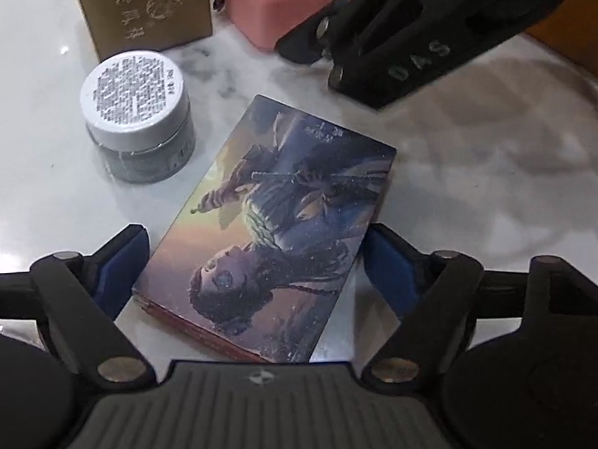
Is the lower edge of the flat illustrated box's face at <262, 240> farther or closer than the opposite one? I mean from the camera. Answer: Closer.
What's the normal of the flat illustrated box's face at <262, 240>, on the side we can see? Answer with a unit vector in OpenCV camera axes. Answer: [0.06, -0.42, -0.91]
